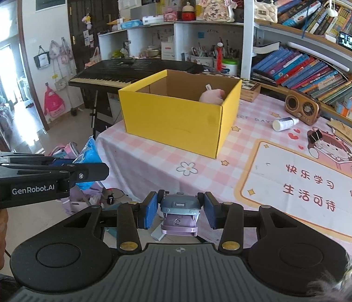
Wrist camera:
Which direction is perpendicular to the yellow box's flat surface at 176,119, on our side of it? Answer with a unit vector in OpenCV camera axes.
[-0.47, 0.57, -0.67]
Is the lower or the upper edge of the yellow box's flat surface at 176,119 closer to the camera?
the upper edge
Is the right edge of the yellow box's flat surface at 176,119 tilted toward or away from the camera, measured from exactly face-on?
toward
